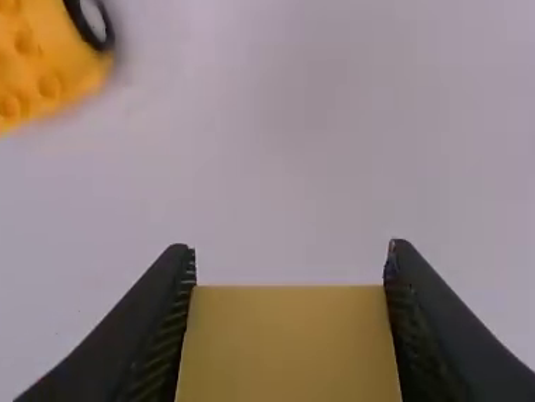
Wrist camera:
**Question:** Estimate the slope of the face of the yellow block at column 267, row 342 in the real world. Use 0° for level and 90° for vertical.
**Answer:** 58°

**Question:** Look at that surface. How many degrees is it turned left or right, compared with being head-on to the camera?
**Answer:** right by 1°

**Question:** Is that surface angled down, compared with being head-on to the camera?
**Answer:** no

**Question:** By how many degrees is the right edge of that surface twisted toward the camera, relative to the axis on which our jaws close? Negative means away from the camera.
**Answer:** -3

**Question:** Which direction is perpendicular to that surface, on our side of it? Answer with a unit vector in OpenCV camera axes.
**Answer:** x=0.01, y=-0.56, z=-0.83

